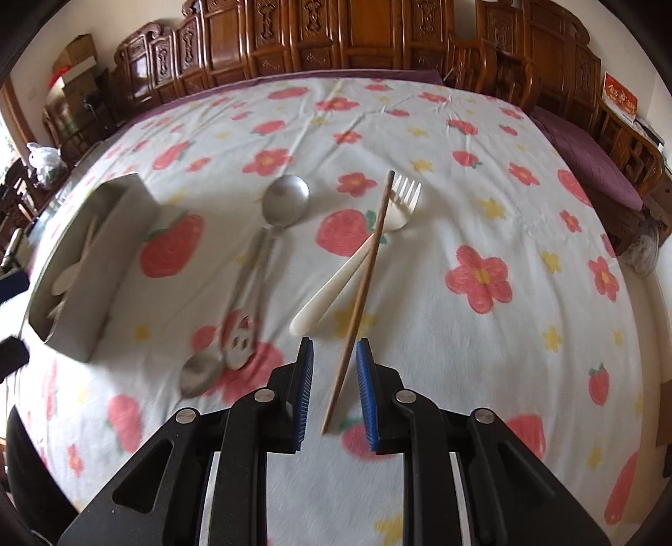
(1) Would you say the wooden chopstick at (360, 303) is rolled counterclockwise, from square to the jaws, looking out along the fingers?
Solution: No
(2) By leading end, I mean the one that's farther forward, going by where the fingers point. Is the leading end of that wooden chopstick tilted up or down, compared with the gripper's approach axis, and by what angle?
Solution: 50° up
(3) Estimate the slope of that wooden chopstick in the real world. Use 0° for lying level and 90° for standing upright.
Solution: 3°
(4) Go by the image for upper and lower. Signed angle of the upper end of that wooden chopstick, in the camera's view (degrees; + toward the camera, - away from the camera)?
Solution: -29
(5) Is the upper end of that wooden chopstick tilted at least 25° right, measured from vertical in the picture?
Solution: No
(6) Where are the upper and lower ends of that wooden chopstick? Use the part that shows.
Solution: (392, 170) and (323, 434)
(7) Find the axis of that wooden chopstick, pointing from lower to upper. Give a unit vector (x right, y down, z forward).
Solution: (0.27, -0.85, 0.44)
